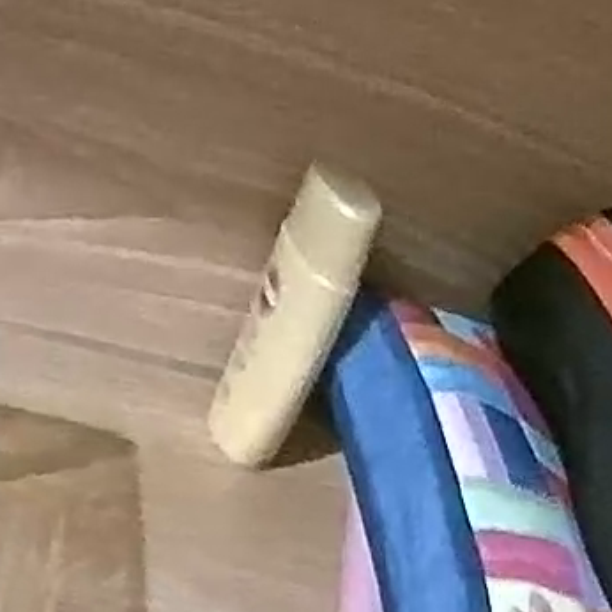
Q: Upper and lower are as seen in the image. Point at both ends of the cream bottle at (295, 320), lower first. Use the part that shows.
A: (233, 461) and (348, 175)
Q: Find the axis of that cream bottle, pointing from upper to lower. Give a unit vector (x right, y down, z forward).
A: (-0.37, 0.83, 0.43)
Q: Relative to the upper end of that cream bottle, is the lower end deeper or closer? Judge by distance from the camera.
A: Deeper
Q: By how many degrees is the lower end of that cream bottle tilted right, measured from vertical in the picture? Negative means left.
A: -22
